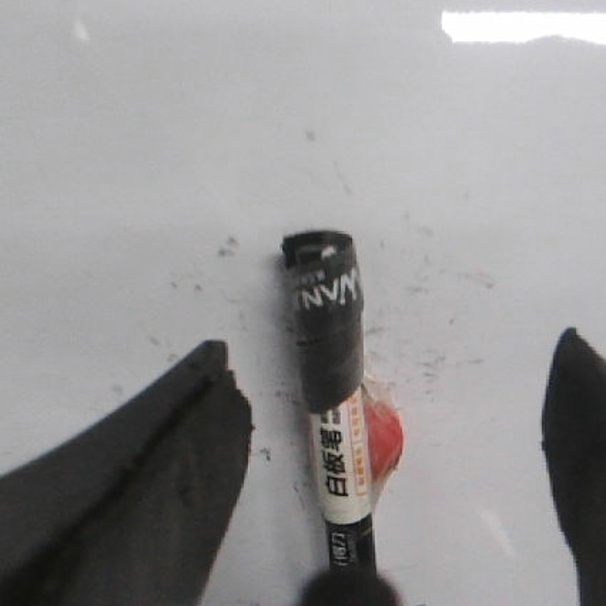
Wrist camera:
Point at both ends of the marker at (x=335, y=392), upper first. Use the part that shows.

(x=316, y=231) and (x=356, y=572)

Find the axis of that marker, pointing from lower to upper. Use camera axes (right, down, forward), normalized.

x=-0.12, y=-0.93, z=-0.34

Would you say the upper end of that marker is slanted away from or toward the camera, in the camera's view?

Toward the camera

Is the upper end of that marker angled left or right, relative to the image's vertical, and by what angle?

Left by 7 degrees

